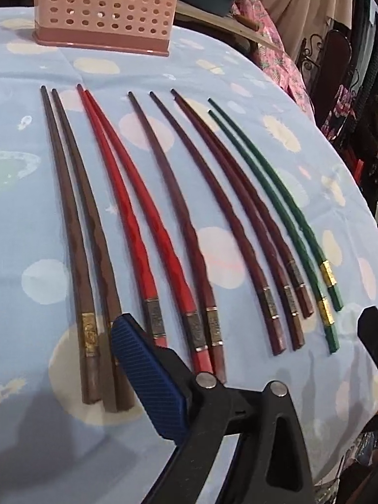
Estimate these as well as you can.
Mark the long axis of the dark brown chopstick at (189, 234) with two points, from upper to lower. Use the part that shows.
(128, 93) and (218, 385)

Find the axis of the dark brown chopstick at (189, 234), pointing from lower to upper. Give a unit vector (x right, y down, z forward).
(-0.27, -0.85, 0.45)

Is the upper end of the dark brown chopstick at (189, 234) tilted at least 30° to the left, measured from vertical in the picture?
No

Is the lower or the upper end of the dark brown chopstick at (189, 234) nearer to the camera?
Lower

